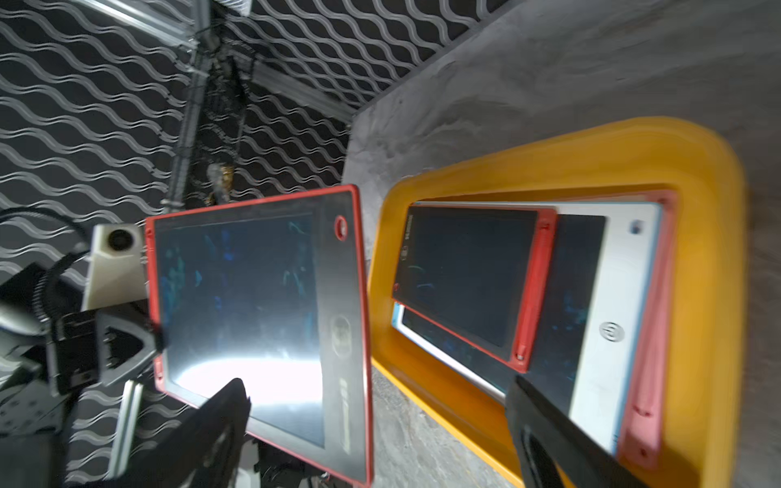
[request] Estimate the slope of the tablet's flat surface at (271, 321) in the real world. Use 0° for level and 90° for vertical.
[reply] 33 degrees
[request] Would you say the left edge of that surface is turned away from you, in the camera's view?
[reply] yes
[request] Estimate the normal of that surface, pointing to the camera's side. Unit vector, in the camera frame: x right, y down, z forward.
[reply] [-0.46, 0.06, -0.89]
